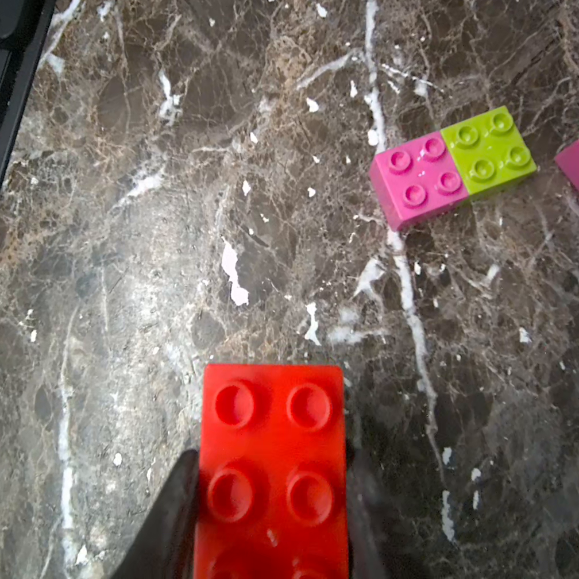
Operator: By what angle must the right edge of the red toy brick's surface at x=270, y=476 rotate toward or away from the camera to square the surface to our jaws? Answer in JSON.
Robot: {"turn": "away", "degrees": 1}
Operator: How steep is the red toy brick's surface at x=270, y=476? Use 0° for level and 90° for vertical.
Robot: 5°
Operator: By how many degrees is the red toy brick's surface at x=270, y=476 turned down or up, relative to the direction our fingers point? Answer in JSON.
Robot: {"direction": "up", "degrees": 42}
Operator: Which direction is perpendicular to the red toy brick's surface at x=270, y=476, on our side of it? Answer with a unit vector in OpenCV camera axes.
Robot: [0.03, -0.16, -0.99]
